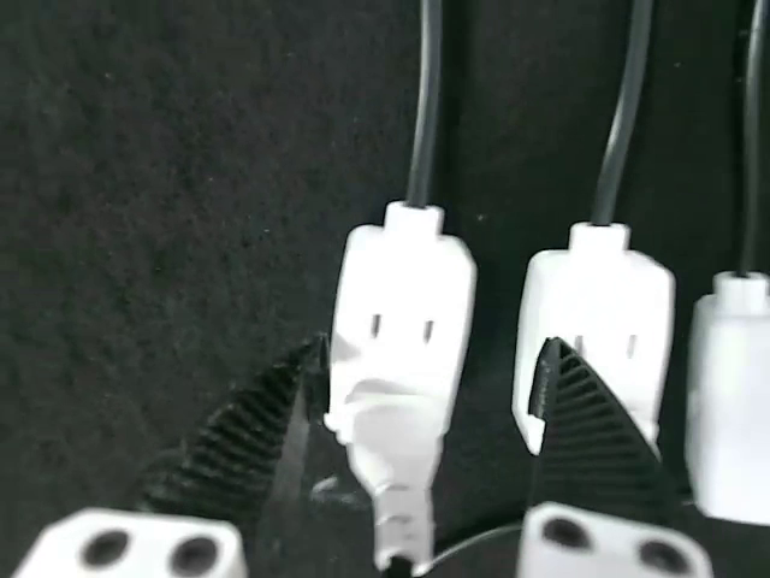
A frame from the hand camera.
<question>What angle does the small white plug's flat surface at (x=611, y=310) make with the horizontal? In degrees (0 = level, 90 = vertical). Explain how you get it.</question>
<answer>Normal (right, down, forward): x=-0.12, y=-0.01, z=-0.99
Up: x=-0.02, y=0.32, z=-0.95
Result: 20°.</answer>
